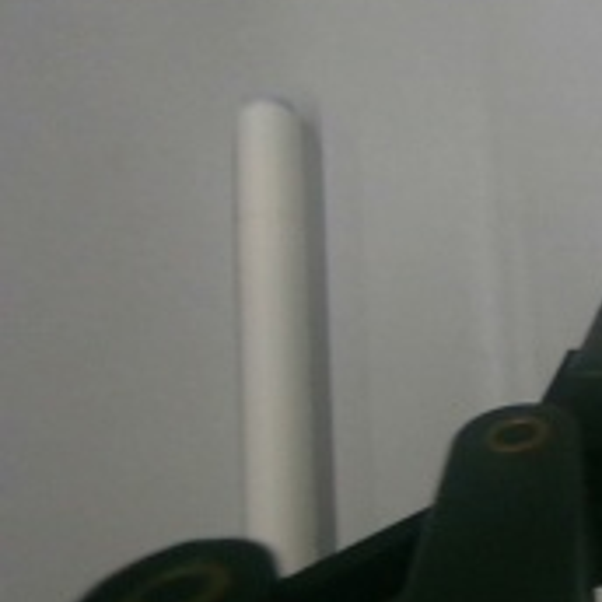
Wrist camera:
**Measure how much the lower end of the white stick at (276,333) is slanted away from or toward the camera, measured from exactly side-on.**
9° toward

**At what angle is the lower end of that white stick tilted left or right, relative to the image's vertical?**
2° right

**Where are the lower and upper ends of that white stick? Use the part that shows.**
(284,573) and (269,102)

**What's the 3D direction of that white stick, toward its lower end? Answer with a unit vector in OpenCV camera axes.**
[0.05, 0.98, -0.18]

